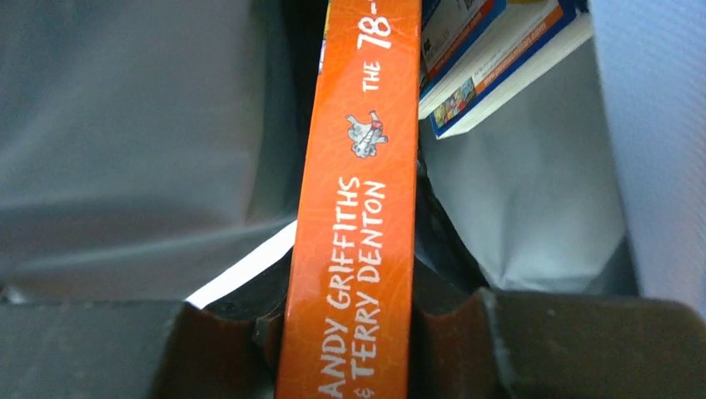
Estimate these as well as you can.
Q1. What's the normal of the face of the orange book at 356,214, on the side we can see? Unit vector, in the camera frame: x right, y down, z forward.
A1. [0.05, -0.26, -0.96]

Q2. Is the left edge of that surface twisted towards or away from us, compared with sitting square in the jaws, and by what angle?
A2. 3° towards

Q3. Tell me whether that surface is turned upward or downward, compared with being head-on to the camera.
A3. up

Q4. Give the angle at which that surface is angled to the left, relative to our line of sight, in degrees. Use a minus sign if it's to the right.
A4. -3

